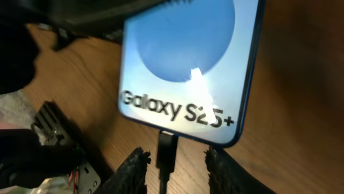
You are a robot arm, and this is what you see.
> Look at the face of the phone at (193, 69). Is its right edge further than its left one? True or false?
False
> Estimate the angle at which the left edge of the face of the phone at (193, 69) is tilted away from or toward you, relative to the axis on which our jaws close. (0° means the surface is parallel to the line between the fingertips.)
26° away
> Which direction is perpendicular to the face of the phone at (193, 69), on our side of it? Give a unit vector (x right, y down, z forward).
(-0.43, 0.07, -0.90)
